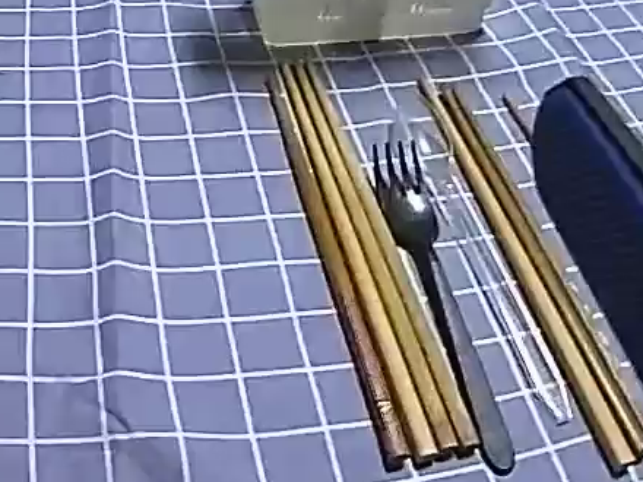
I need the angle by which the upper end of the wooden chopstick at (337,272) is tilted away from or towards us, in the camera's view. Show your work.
Ends: upper (272,75); lower (400,466)
Axis, lower to upper (right, down, forward): (-0.25, -0.76, 0.61)
Result: 37° away
